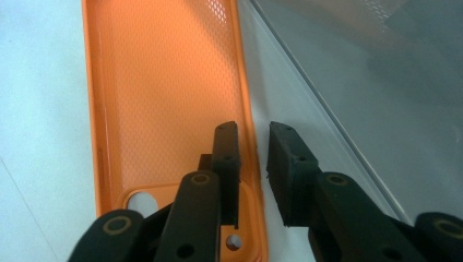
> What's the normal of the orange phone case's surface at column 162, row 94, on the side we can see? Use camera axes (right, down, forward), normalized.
[-0.07, -0.04, -1.00]
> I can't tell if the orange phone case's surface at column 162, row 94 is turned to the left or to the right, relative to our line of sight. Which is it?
To the left
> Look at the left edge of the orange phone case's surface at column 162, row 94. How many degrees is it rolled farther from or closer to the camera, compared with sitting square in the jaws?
Farther from the camera by 5 deg
